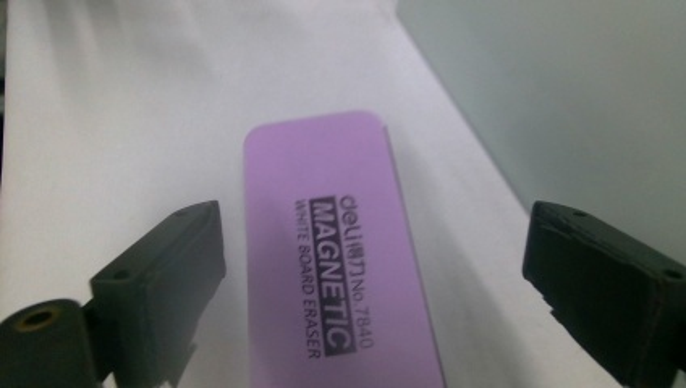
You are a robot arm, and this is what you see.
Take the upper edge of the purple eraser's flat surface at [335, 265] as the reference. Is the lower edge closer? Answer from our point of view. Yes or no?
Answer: yes
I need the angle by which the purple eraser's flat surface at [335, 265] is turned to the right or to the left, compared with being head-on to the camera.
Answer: left by 5°
